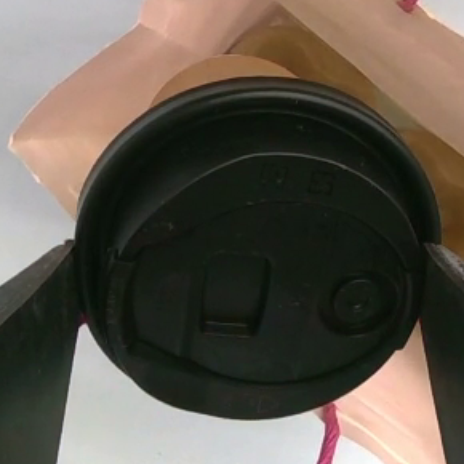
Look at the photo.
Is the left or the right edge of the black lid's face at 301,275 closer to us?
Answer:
The left edge.
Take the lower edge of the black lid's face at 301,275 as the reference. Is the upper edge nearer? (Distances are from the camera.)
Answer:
Yes.
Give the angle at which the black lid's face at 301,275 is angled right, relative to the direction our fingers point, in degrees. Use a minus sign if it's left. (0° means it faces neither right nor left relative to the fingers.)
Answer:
9
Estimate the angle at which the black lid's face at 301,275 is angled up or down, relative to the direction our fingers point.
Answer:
28° up.
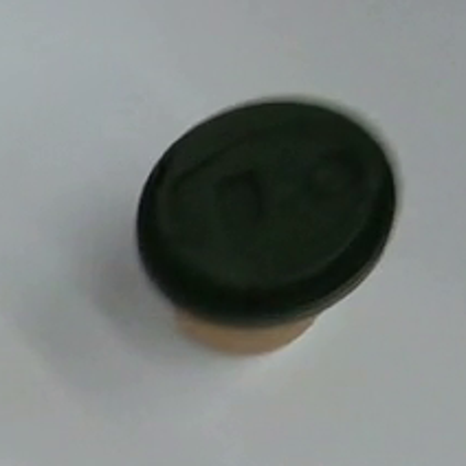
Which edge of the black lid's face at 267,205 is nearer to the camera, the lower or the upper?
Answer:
The lower edge.
